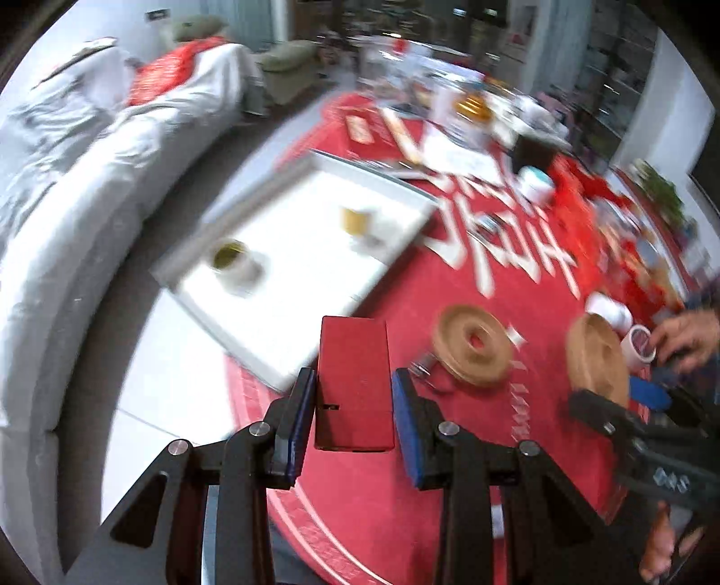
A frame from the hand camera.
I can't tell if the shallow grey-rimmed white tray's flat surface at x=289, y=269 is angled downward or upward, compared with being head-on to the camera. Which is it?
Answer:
Upward
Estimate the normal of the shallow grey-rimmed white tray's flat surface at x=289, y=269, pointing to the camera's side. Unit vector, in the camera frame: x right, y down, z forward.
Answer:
x=0.05, y=-0.55, z=-0.84
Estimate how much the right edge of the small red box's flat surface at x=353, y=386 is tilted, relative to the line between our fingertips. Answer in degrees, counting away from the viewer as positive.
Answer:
8
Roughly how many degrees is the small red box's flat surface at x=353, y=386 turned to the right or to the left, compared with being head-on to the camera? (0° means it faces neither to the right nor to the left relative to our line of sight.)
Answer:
9 deg to the right
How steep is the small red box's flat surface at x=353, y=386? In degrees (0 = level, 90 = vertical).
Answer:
10 deg
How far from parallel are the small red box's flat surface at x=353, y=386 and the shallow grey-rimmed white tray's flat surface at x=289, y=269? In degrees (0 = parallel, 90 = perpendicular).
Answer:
10 deg
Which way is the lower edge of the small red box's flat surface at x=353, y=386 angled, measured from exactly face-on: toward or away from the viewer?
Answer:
Toward the viewer
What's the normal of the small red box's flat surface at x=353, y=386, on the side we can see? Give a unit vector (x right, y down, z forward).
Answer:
x=0.17, y=-0.64, z=-0.75
